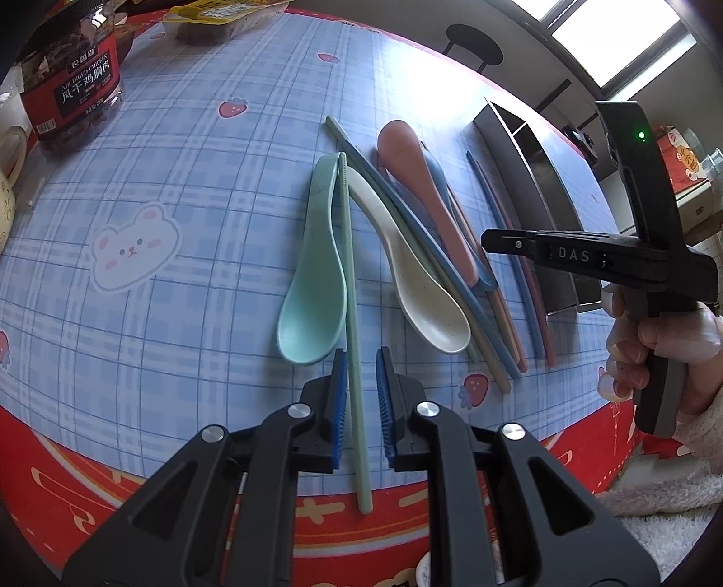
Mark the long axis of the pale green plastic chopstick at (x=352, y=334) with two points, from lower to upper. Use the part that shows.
(x=365, y=514) and (x=343, y=152)

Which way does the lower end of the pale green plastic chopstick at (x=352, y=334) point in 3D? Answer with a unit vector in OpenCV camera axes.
(0.06, 0.98, -0.18)

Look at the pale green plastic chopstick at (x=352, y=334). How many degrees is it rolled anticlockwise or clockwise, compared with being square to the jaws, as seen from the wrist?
Anticlockwise by 4 degrees.

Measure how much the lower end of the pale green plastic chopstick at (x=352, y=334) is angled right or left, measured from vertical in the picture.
Right by 4 degrees.

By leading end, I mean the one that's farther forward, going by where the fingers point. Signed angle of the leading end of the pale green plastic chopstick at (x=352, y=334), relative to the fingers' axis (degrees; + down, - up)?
-64

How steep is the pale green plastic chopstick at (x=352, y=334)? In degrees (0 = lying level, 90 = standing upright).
6 degrees.

